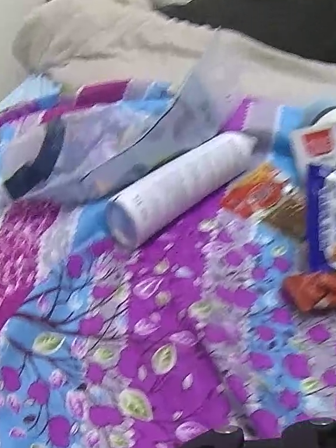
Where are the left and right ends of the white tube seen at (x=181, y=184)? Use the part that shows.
(x=111, y=235) and (x=255, y=138)

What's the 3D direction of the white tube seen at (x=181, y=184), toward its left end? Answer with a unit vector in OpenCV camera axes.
(-0.68, 0.49, -0.54)

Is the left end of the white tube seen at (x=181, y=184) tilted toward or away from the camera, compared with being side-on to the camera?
Toward

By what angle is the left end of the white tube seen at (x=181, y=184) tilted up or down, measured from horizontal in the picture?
Down by 34 deg

